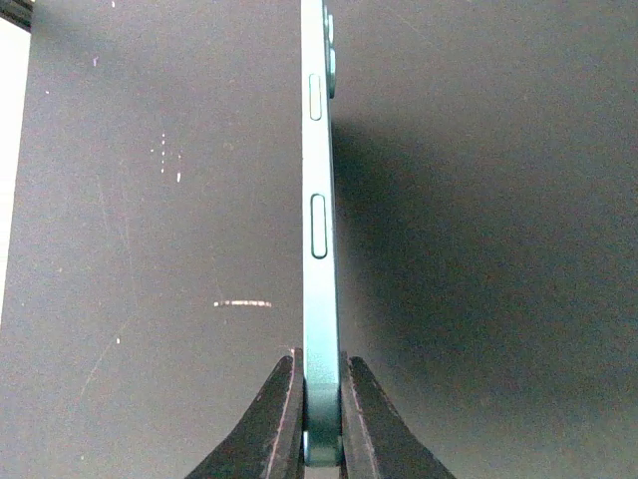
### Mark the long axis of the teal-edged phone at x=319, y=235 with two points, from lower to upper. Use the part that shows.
x=322, y=465 and x=316, y=0

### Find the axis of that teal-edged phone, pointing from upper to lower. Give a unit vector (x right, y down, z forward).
(0.01, 0.95, -0.31)

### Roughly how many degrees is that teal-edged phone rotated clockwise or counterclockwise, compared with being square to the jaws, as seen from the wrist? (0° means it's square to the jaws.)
counterclockwise by 2°

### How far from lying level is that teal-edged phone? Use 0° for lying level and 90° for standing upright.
5°

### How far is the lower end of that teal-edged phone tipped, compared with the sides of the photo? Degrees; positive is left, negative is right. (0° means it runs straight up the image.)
-1

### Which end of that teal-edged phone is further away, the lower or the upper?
upper

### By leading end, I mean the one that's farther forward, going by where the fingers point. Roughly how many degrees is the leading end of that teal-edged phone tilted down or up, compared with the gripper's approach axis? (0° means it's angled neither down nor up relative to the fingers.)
up by 47°

